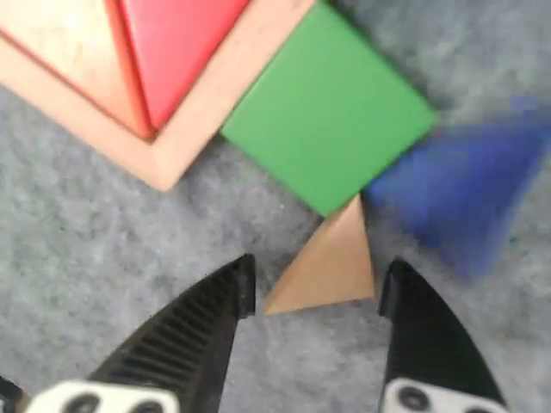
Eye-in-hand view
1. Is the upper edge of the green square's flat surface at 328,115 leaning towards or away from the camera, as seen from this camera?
towards the camera
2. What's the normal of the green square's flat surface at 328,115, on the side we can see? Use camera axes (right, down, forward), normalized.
x=-0.06, y=0.50, z=-0.86
